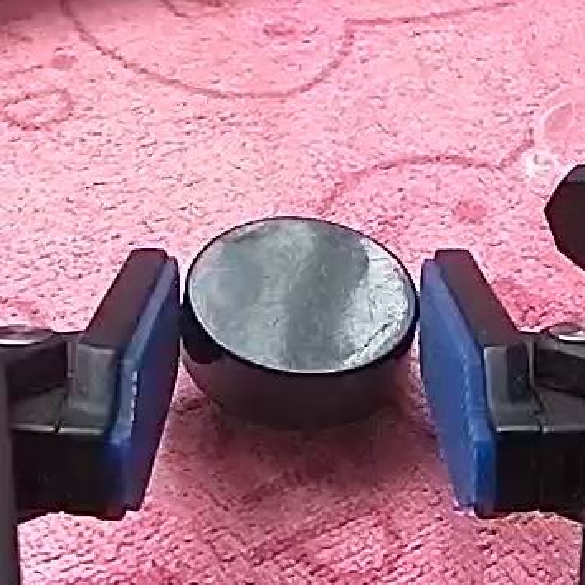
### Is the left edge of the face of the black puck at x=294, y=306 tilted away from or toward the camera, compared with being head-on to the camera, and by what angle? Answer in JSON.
{"direction": "toward", "degrees": 4}

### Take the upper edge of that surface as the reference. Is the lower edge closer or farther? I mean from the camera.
closer

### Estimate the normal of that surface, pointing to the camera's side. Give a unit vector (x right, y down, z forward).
[0.06, -0.51, -0.86]

